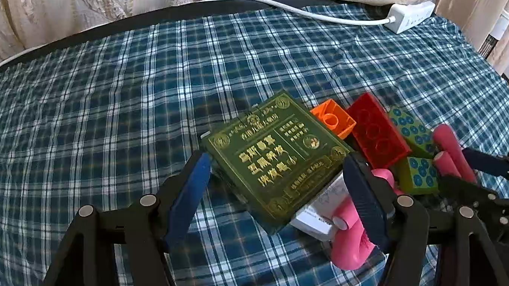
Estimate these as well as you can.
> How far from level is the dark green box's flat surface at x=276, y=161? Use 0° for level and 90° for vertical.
5 degrees
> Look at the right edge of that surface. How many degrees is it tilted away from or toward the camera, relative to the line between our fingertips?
1 degree away from the camera
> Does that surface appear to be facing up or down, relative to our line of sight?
Up
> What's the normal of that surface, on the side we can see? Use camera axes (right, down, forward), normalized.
x=-0.04, y=-0.46, z=-0.89
